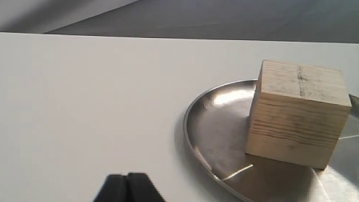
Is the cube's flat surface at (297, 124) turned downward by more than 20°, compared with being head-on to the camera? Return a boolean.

true

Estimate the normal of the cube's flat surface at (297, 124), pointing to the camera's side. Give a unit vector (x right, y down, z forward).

[-0.20, 0.47, -0.86]

